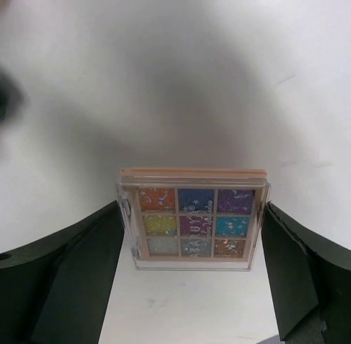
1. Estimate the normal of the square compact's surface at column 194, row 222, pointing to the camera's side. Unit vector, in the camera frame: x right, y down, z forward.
(-0.05, 0.60, -0.80)
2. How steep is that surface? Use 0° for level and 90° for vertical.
2°
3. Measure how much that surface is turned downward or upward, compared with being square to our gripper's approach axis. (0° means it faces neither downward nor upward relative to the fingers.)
13° up
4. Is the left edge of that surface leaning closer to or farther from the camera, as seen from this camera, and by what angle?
0°
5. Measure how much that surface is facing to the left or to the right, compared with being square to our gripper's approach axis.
2° right
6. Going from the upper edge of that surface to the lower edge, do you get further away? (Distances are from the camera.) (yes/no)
yes
